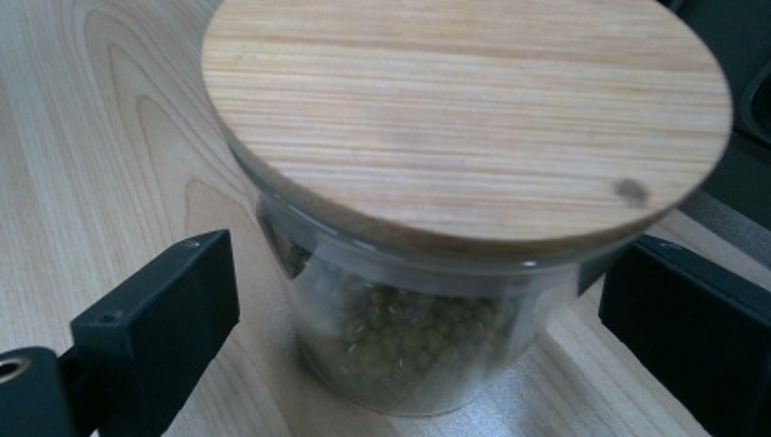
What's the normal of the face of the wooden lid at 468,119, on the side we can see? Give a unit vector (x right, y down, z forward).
[0.04, -0.56, -0.83]
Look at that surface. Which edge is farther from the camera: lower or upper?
upper
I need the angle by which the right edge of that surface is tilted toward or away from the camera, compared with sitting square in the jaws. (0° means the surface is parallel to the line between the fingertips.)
away by 2°
